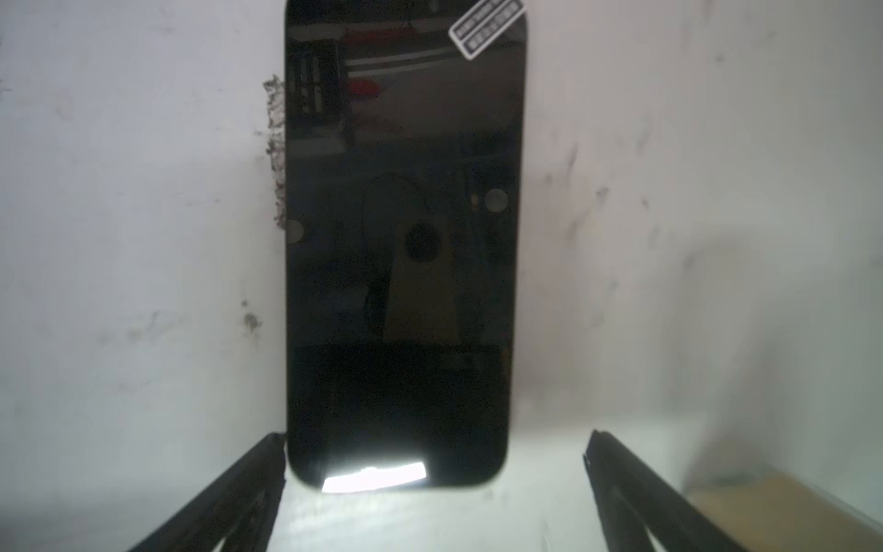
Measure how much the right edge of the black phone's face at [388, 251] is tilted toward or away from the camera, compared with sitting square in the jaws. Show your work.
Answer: Normal (right, down, forward): [0.05, 0.08, -1.00]
Line between the fingertips: [1.00, 0.01, 0.00]
Result: away from the camera by 3°
